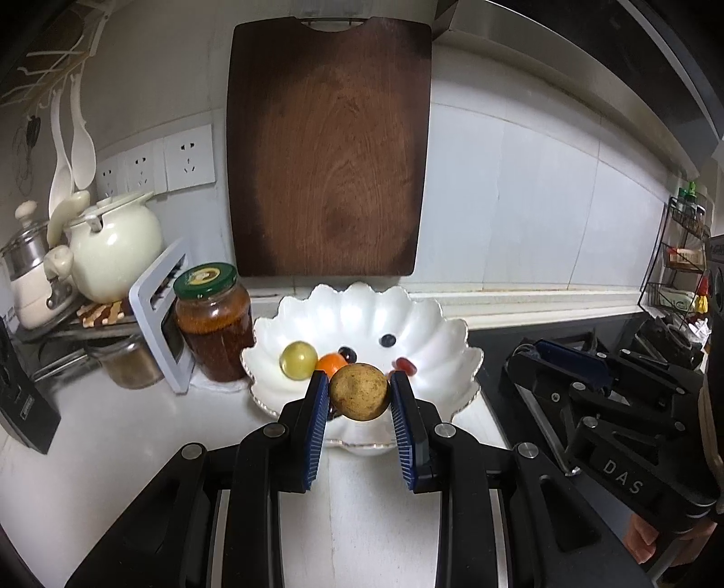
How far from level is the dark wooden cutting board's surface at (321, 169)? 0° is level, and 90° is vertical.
88°.
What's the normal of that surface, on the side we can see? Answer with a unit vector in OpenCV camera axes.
[0.09, 0.48, -0.87]
